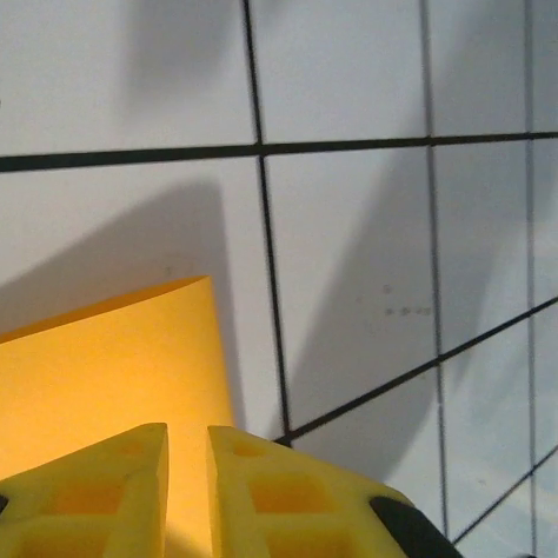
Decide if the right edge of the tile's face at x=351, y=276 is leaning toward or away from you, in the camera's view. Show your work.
Normal (right, down, forward): (0.70, 0.06, -0.71)
Result: away

